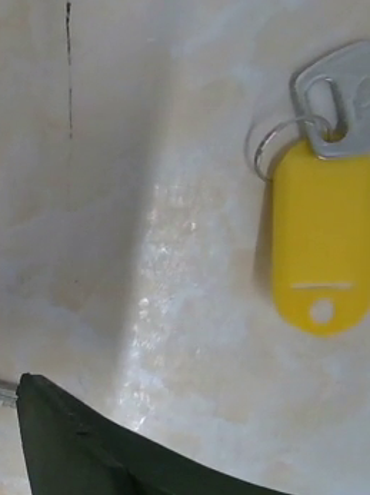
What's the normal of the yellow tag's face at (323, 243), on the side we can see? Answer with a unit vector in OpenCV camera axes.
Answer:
(0.22, -0.01, -0.98)
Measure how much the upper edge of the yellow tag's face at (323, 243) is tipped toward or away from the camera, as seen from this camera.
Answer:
0°
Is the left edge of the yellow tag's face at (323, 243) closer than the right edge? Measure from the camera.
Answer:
yes
